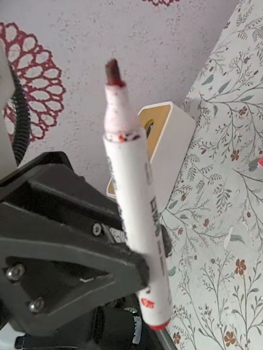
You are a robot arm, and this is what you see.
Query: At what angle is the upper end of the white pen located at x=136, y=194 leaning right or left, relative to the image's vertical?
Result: Left by 13 deg
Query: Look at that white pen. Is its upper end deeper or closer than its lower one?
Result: Closer
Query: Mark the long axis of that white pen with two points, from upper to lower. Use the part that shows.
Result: x=106, y=59 and x=167, y=327
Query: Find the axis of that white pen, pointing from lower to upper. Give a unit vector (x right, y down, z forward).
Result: (-0.20, -0.86, -0.47)
